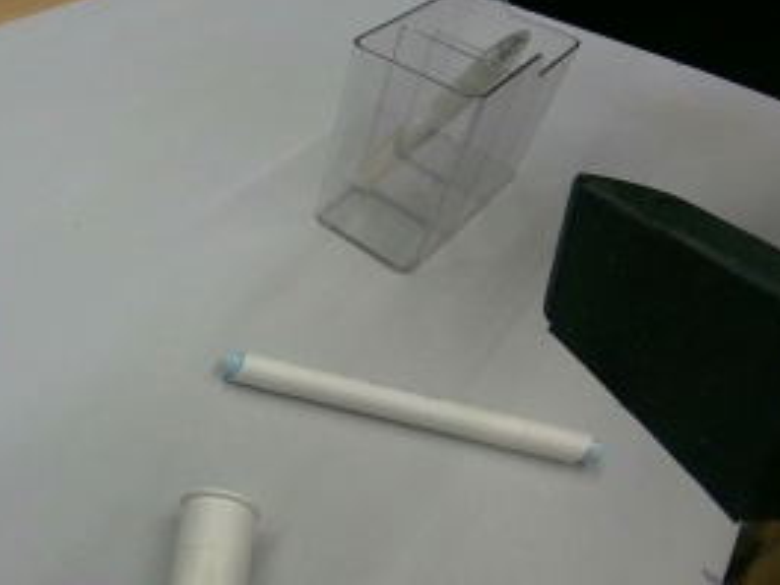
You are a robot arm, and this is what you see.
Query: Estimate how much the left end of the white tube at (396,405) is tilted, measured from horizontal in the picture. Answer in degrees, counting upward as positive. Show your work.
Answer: Ends: left (222,363); right (601,453)
Result: 13
